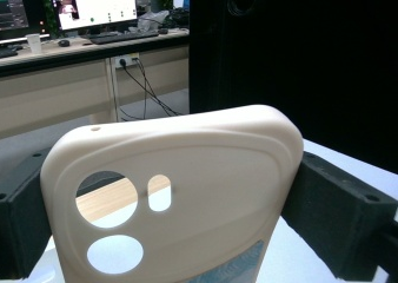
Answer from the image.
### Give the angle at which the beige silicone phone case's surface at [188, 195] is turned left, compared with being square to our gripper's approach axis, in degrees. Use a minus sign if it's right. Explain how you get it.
Normal (right, down, forward): (0.30, 0.37, -0.88)
Fingers: (-0.19, -0.30, 0.94)
Result: -7

